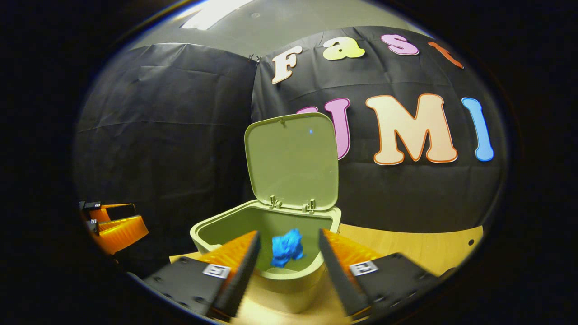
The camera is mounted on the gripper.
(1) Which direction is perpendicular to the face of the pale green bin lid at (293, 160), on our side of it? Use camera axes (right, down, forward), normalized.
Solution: x=-0.38, y=0.20, z=-0.90
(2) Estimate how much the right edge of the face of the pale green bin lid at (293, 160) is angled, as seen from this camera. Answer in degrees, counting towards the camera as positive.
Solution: 21
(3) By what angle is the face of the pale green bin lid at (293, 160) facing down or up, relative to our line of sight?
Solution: 12° down
